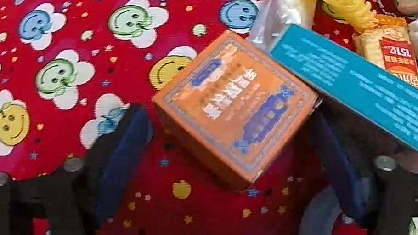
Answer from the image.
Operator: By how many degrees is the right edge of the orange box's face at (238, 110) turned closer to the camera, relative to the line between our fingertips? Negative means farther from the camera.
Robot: -4
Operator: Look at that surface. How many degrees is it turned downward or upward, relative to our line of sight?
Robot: Upward by 20°.
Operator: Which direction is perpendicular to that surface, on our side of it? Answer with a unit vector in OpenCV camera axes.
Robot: (0.01, -0.32, -0.95)
